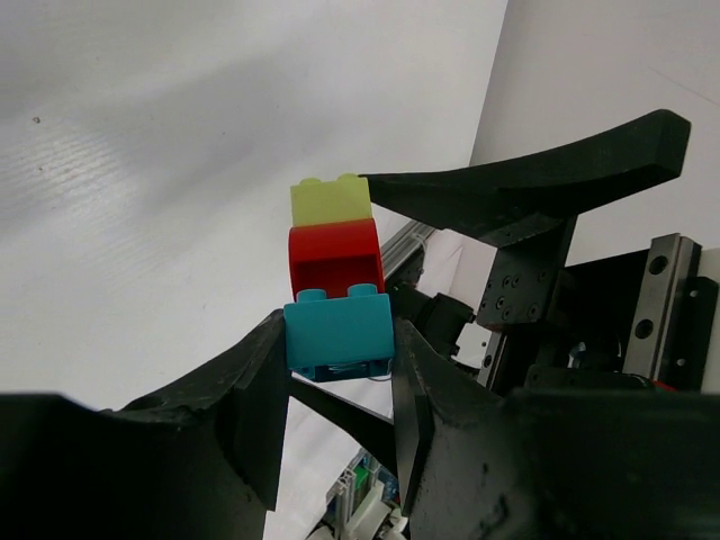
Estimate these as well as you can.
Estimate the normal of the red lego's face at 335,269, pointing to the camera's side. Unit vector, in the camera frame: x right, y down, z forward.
[0.02, -0.10, -0.99]
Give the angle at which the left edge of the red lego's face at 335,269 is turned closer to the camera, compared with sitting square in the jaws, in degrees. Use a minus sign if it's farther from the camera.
1
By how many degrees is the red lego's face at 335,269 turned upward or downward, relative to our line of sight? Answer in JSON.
{"direction": "up", "degrees": 6}
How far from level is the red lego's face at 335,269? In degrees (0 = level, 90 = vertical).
69 degrees.
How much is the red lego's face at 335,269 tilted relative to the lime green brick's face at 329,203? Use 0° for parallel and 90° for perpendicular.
20 degrees.
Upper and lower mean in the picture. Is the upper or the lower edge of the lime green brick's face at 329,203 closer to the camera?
The lower edge.
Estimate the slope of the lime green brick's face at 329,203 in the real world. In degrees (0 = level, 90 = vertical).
81 degrees.
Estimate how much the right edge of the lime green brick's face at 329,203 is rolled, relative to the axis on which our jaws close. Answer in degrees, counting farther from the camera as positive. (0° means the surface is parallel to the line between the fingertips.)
-1
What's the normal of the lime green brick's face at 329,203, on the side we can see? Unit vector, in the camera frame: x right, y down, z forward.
[-0.03, -0.43, -0.90]
